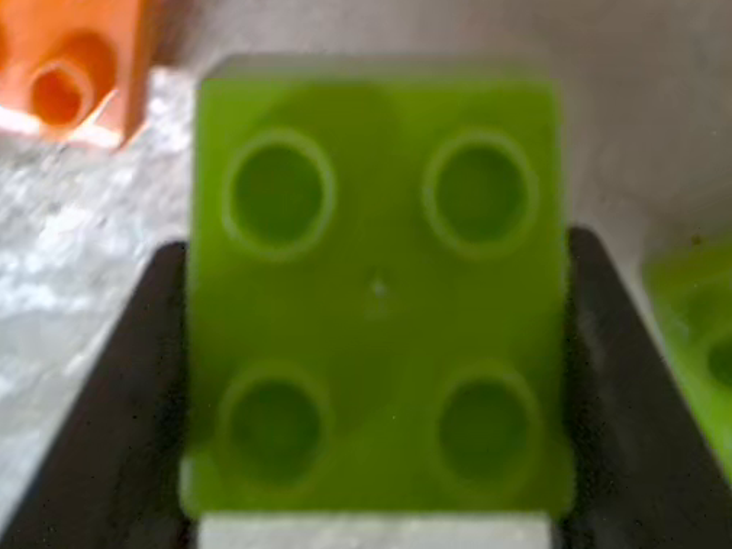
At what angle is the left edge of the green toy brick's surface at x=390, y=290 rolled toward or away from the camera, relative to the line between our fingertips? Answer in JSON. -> {"direction": "toward", "degrees": 1}
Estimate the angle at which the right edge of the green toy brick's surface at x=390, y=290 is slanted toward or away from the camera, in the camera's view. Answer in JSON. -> {"direction": "away", "degrees": 2}
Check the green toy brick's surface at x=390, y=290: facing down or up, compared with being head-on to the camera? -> Down.
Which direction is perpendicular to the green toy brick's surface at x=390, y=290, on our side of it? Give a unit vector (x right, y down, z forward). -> x=0.01, y=0.32, z=-0.95
